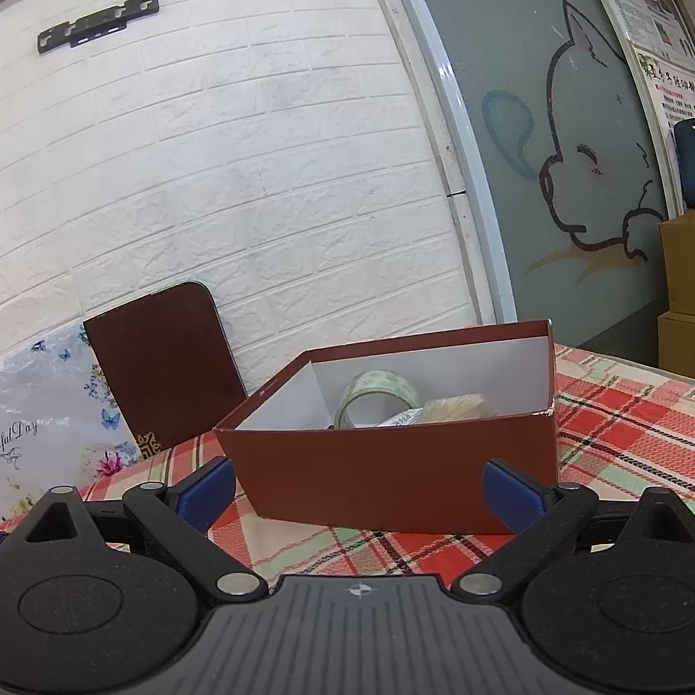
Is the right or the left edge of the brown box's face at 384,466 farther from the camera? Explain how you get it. Normal (right, down, forward): x=-0.40, y=0.42, z=-0.82
Result: Left.
